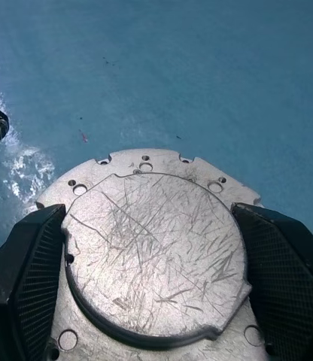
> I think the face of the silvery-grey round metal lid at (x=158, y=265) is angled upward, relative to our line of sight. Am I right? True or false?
true
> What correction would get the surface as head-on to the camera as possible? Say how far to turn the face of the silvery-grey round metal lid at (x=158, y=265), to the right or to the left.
turn it to the left by 4 deg
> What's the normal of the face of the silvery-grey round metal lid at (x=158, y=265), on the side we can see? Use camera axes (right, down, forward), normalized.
[0.05, -0.62, -0.78]
